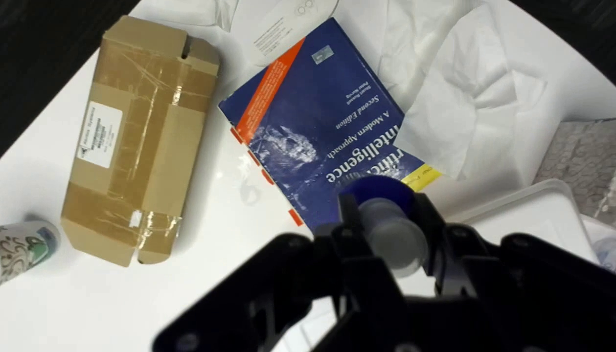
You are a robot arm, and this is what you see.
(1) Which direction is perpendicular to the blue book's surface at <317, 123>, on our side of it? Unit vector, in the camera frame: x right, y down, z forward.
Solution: (-0.06, 0.08, -1.00)
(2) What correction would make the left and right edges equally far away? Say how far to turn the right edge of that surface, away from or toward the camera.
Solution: Turn it away from the camera by 2 deg.
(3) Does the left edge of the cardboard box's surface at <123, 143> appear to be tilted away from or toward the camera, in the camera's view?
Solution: Away.
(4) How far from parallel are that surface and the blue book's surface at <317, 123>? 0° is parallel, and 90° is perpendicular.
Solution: 7 deg.
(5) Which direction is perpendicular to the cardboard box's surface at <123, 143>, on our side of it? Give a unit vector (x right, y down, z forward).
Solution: (-0.17, 0.07, -0.98)
